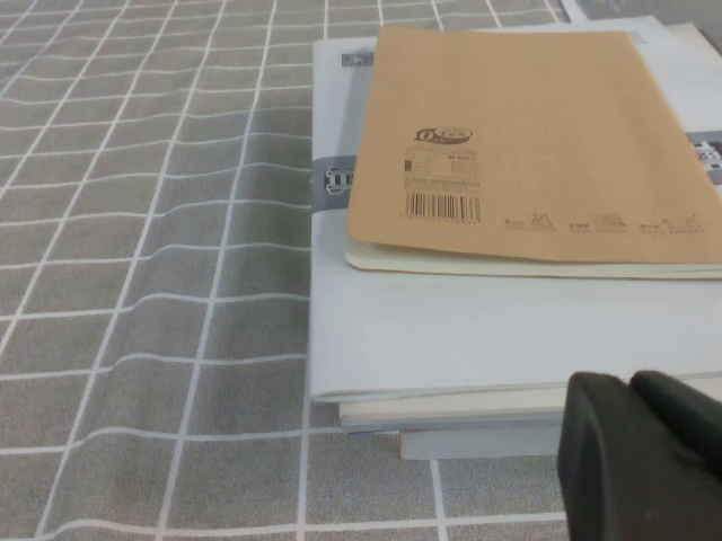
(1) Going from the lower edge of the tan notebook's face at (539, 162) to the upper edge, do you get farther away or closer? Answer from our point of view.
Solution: farther away
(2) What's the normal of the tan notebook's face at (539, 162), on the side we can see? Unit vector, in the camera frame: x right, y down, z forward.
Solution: x=0.00, y=-0.76, z=-0.64
